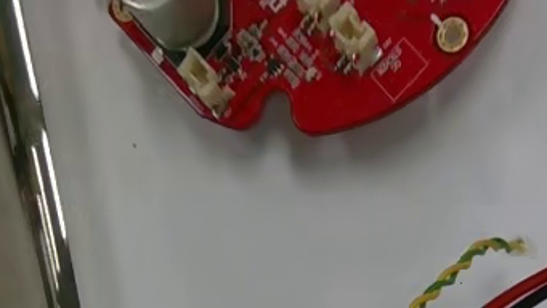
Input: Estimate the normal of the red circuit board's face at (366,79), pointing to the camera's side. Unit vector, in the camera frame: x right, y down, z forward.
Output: [-0.29, -0.34, -0.90]
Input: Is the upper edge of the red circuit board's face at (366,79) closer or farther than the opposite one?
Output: Farther
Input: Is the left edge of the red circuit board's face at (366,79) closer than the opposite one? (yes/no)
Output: No
